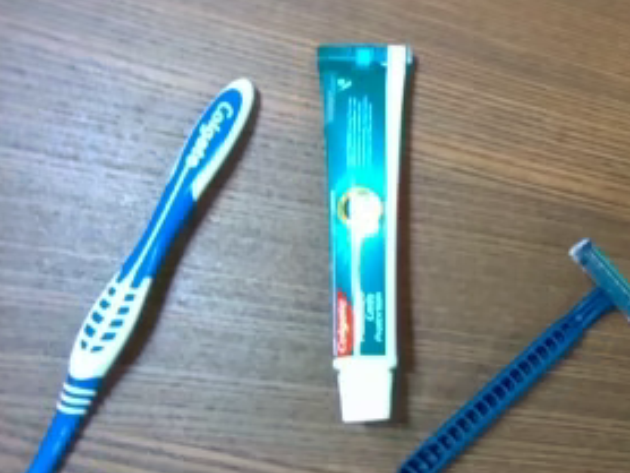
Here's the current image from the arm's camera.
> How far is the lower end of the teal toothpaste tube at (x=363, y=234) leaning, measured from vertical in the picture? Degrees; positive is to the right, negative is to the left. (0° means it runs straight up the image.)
0
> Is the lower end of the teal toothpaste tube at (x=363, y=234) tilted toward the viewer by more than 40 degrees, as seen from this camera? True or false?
false
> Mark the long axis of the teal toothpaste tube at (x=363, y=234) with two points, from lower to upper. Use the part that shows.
(x=365, y=421) and (x=362, y=41)
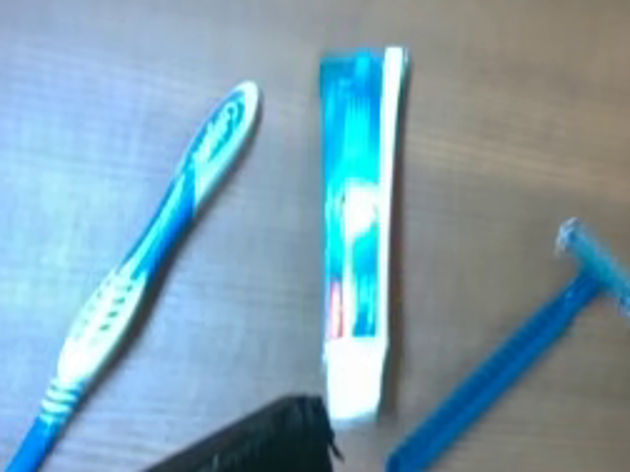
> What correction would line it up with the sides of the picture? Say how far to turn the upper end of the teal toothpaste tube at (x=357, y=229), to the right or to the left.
turn it to the left by 3 degrees
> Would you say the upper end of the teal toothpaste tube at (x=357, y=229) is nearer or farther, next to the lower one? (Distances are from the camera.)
farther
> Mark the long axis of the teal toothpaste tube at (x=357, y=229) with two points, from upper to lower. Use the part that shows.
(x=367, y=45) and (x=348, y=422)
